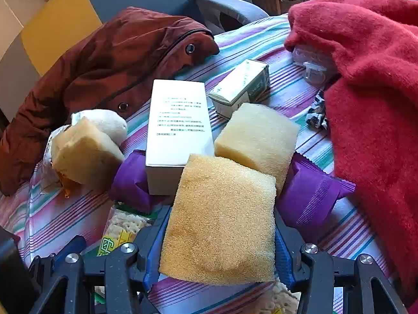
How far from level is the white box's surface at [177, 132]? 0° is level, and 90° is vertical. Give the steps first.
Normal (right, down, forward): (0.32, -0.41, -0.85)
Up: (-0.29, -0.49, -0.82)
Result: 36°.

